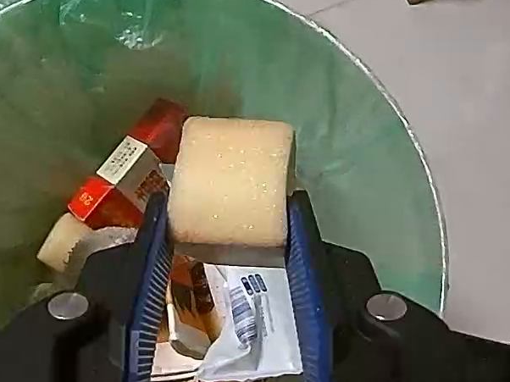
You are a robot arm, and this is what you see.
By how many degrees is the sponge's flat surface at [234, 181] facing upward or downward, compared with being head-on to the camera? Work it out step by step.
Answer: Normal (right, down, forward): x=0.05, y=-0.46, z=-0.89
Result: 28° up.
